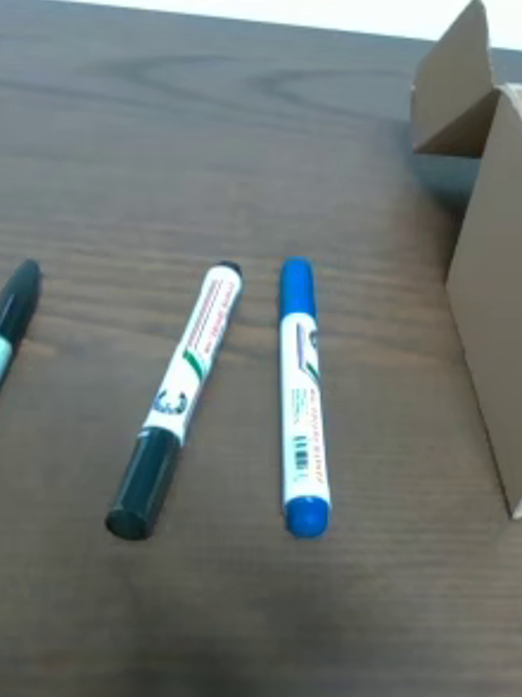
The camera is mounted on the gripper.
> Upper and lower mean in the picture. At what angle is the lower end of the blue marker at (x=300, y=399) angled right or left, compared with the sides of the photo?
right by 3°
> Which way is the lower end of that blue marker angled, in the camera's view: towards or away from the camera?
towards
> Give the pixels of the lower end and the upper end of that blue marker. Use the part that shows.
(x=307, y=537) and (x=294, y=259)
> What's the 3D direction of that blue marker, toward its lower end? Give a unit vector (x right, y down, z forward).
x=0.00, y=0.68, z=-0.73
